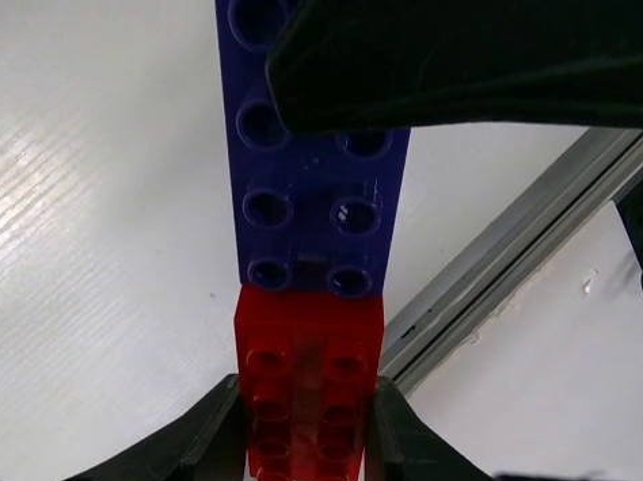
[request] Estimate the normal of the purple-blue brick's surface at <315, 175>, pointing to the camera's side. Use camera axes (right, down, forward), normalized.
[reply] [-0.04, 0.53, -0.85]
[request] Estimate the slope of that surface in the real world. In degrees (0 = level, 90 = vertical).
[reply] 33 degrees
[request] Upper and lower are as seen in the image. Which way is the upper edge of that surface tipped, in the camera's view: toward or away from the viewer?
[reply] Toward the viewer
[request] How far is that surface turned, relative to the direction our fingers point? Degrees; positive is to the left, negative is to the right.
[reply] 2
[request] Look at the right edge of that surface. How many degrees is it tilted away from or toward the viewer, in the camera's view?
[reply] Toward the viewer by 3 degrees
